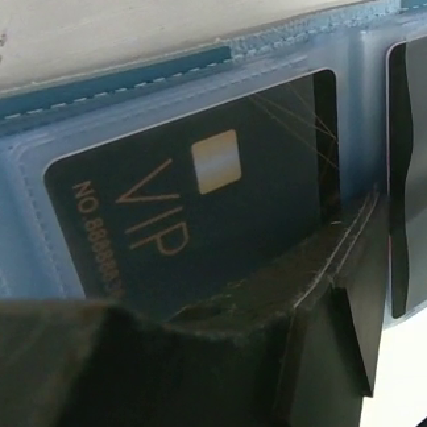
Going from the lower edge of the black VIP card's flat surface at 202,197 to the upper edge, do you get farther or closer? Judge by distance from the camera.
closer

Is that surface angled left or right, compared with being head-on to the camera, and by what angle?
27 deg right

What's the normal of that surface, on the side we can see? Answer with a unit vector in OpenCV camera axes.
x=0.42, y=0.46, z=-0.78

